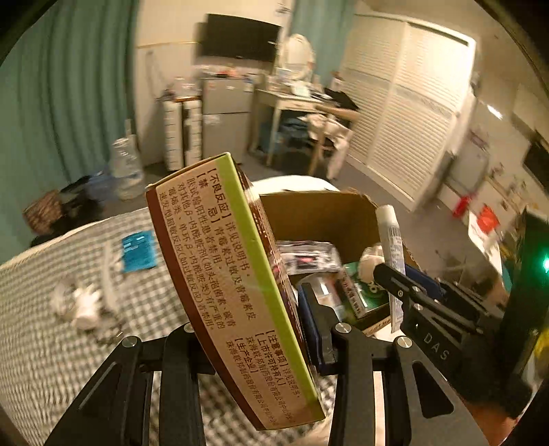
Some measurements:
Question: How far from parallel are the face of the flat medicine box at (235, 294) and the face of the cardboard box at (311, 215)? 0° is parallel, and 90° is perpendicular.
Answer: 46 degrees.

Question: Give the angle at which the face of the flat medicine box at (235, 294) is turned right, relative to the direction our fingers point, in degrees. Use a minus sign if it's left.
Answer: -2

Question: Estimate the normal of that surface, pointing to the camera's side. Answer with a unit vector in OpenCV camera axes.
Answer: [0.02, -0.02, -1.00]

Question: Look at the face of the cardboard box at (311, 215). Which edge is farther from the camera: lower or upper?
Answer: Lower.

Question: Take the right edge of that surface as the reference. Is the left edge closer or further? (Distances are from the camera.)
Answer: Closer.

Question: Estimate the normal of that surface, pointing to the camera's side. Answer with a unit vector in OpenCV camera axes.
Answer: [0.33, 0.63, -0.70]

